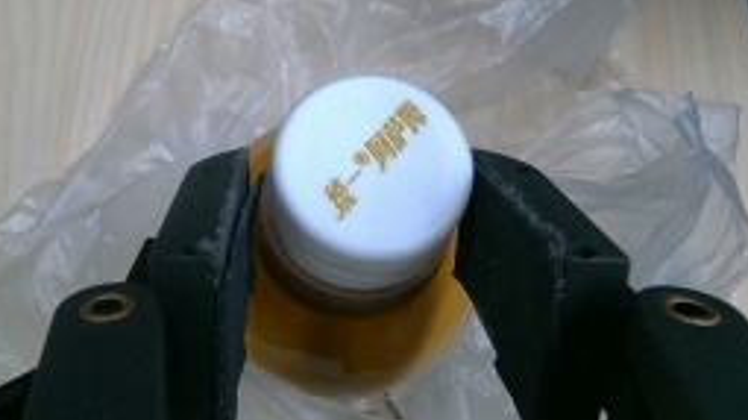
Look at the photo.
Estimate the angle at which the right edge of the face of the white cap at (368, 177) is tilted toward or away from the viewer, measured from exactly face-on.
11 deg away
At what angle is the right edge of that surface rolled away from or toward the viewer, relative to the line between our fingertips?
5 deg away
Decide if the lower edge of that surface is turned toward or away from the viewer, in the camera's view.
Toward
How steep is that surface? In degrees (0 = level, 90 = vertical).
3 deg
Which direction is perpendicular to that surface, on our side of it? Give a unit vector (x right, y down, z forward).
(0.19, -0.28, -0.94)
